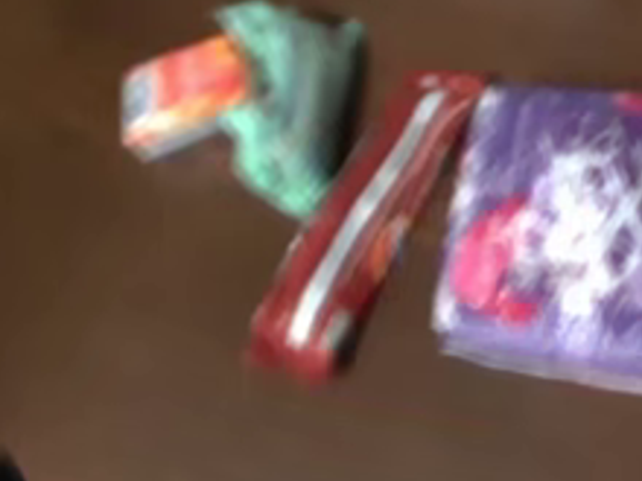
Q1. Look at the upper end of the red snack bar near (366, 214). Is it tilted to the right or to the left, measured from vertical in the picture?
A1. right

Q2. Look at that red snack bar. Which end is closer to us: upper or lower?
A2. lower

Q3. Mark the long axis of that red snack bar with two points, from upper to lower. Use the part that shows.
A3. (457, 64) and (273, 370)

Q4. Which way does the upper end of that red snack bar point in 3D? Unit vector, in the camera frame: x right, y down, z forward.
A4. (0.51, -0.84, 0.18)

